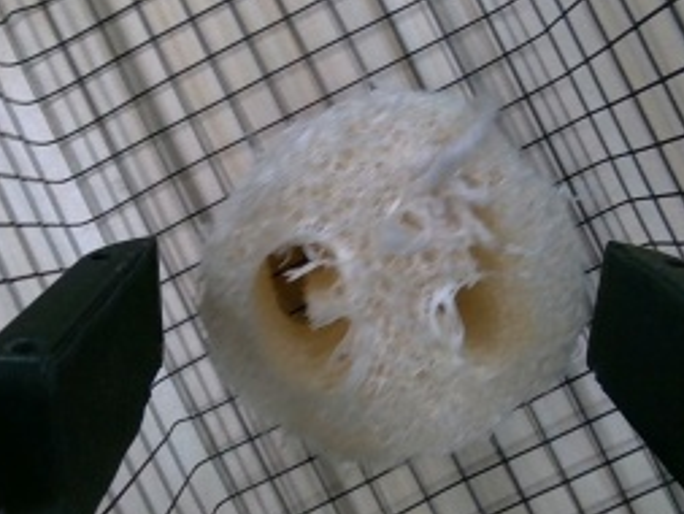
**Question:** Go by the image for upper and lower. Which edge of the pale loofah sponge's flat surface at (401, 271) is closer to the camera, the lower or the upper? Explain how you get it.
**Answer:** Normal (right, down, forward): [0.01, 0.27, -0.96]
Result: upper

